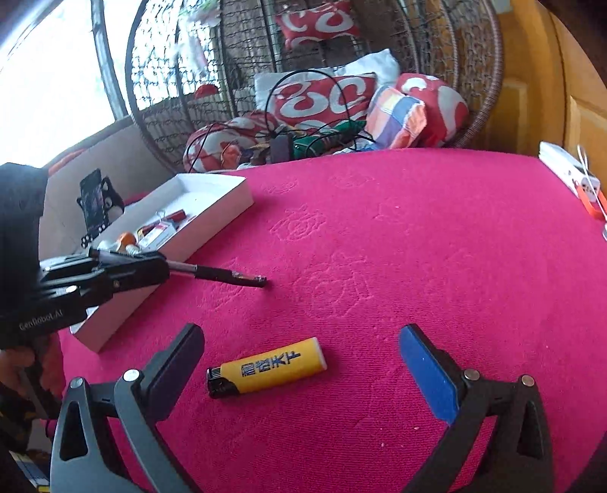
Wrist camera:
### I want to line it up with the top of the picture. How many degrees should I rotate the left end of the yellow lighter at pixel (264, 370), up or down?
turn it 15° up

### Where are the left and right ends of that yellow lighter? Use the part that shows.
(206, 384) and (322, 352)

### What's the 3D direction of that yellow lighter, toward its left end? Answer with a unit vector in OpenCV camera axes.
(-0.94, 0.34, -0.04)

